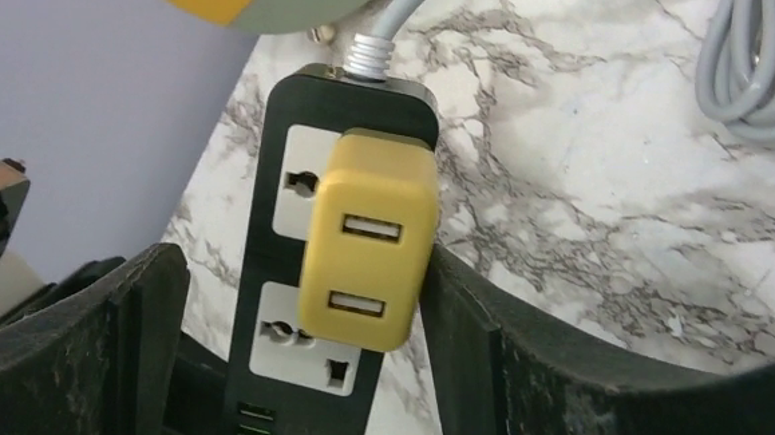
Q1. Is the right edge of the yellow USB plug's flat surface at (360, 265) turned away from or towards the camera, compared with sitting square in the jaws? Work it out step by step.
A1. Normal (right, down, forward): [-0.04, 0.37, -0.93]
Line between the fingertips: [0.99, -0.01, 0.11]
Result: towards

